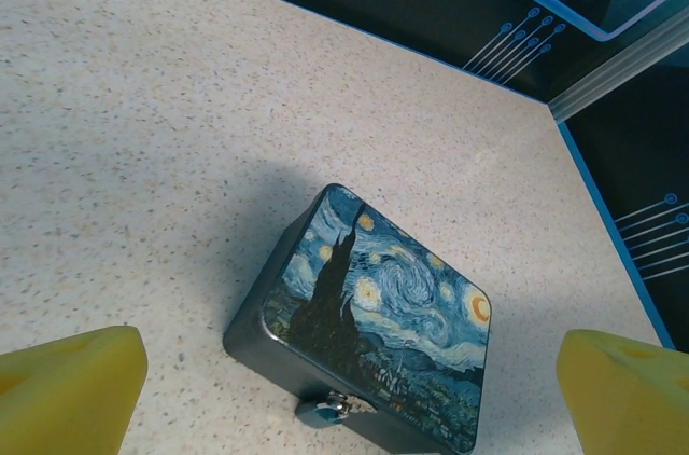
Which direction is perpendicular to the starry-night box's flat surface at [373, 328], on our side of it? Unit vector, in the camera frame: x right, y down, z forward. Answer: [0.53, -0.39, -0.76]
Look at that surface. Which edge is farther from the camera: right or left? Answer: right
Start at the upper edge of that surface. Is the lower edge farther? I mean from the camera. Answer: no
